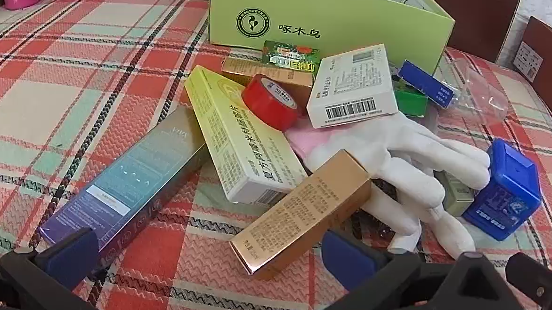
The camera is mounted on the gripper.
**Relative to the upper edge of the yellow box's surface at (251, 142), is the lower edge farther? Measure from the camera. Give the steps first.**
Normal (right, down, forward): (0.63, -0.68, -0.38)
Result: No

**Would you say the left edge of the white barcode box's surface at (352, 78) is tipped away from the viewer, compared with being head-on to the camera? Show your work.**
Normal (right, down, forward): (-0.33, -0.81, -0.48)
Result: Yes

